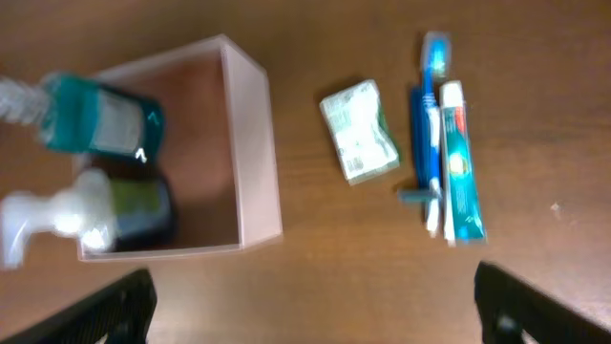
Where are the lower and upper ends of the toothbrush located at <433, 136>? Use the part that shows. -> <435, 236> and <431, 31>
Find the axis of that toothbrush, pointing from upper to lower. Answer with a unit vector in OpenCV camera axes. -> (0.00, 1.00, -0.05)
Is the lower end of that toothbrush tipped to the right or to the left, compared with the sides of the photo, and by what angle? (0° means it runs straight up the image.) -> right by 1 degree
